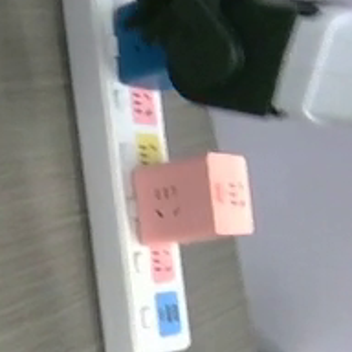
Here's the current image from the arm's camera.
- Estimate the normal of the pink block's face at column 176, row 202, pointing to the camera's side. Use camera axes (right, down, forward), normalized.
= x=-0.40, y=-0.03, z=-0.92
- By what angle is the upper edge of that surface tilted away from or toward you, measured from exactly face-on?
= 0 deg.
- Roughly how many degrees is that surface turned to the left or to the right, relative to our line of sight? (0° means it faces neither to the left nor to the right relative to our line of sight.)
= Left by 23 deg.
